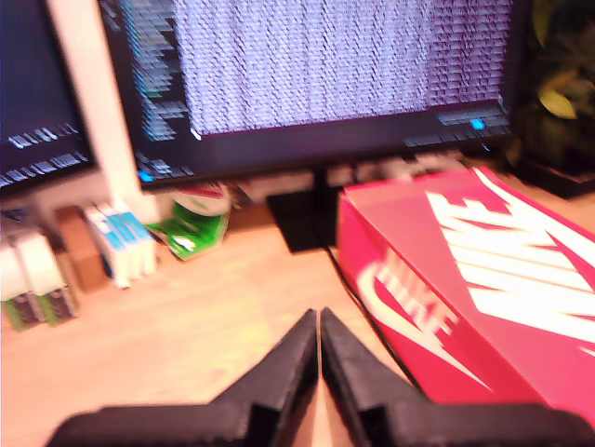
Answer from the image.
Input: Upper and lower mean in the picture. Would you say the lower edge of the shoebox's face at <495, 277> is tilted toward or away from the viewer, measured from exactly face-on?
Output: Toward.
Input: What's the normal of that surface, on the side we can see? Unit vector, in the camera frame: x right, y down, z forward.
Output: x=-0.02, y=-0.86, z=-0.51
